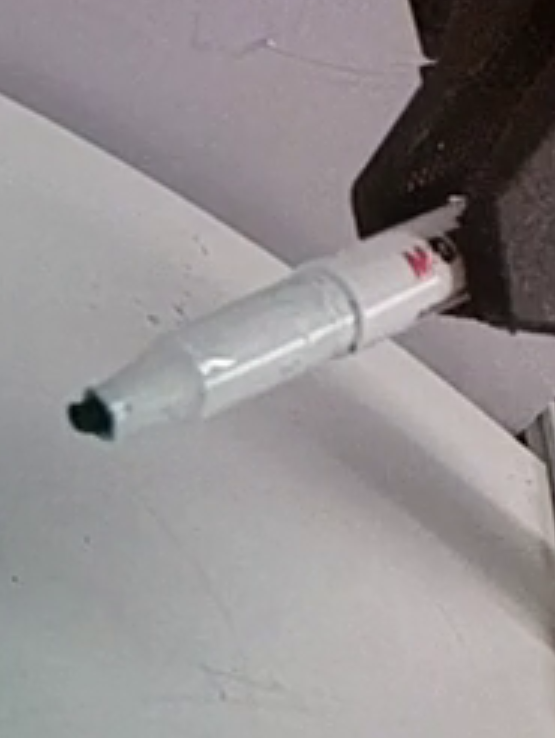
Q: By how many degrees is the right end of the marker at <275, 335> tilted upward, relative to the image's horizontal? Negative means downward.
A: 25
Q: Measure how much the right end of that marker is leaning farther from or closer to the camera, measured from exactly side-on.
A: 42 degrees farther
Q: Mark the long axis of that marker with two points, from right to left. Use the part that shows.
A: <477, 243> and <75, 430>
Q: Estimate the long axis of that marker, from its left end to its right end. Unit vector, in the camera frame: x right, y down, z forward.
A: x=0.69, y=-0.35, z=0.63
